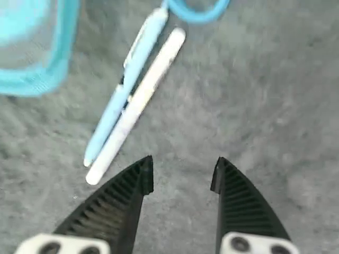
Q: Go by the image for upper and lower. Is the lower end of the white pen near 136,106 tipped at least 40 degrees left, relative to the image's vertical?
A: no
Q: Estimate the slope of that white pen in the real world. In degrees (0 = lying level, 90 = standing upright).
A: 1 degree
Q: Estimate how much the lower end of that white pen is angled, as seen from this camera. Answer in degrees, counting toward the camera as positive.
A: -11
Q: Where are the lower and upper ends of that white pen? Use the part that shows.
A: 89,184 and 182,29
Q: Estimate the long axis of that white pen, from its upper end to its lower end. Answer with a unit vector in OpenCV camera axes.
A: [-0.53, 0.83, 0.17]
